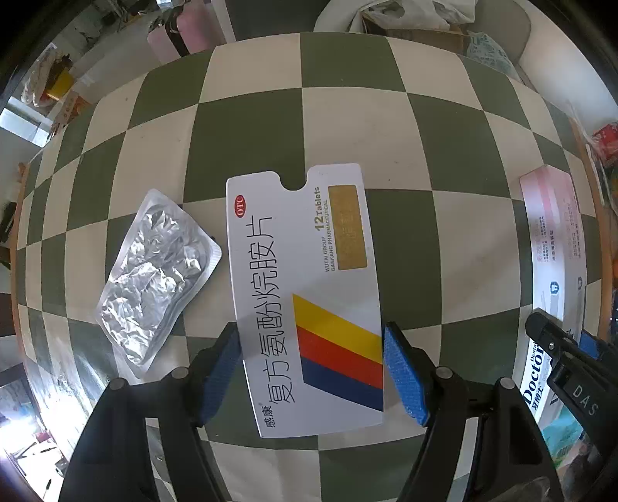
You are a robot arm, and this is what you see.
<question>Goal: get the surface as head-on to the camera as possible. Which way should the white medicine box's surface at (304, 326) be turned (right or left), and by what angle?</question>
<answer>turn it right by 2 deg</answer>
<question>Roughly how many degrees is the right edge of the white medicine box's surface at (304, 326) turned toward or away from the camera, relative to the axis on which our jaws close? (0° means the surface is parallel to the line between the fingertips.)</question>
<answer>toward by 1 deg</answer>
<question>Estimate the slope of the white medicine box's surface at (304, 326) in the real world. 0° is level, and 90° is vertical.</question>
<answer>1 deg</answer>
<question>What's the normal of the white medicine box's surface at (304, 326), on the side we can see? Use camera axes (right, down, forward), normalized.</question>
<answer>(-0.01, -0.12, -0.99)</answer>
